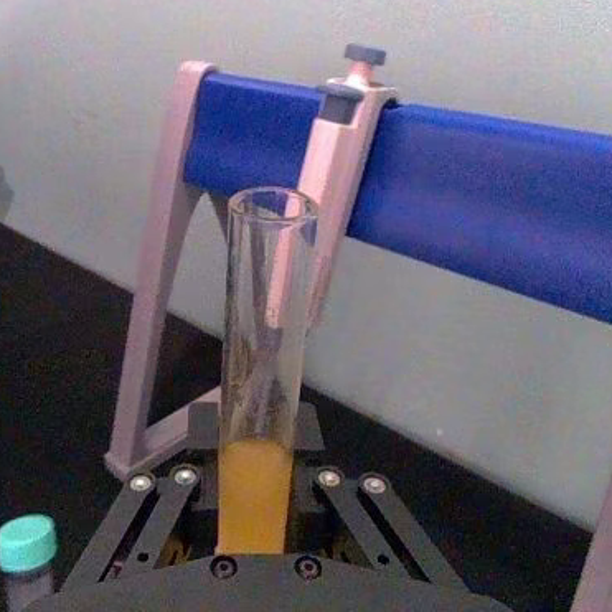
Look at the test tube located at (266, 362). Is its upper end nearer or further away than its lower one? nearer
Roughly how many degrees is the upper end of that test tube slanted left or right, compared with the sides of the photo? 6 deg right
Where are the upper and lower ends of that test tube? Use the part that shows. (285, 188) and (245, 555)
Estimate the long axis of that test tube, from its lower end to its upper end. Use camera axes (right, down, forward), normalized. [0.12, -0.85, -0.52]
